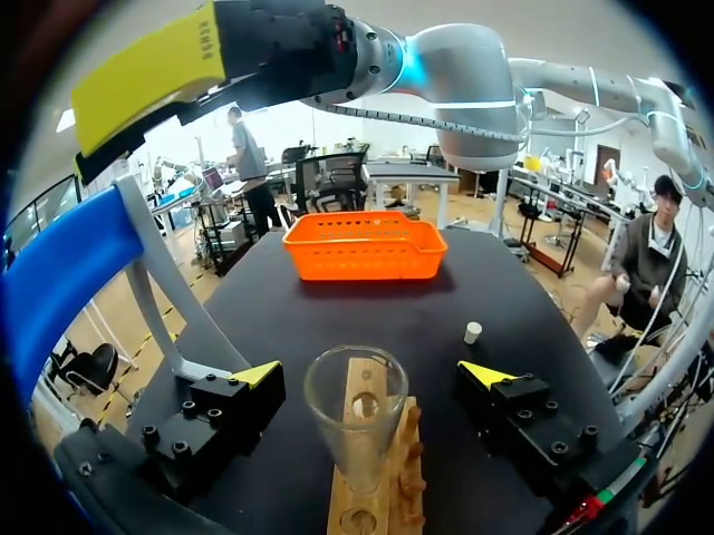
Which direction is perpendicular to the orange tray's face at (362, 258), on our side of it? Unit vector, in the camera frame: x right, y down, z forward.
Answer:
(-0.05, 0.66, -0.75)
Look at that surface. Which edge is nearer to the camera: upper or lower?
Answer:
Upper.
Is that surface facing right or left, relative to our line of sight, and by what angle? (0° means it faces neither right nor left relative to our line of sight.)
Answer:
Left by 2°.
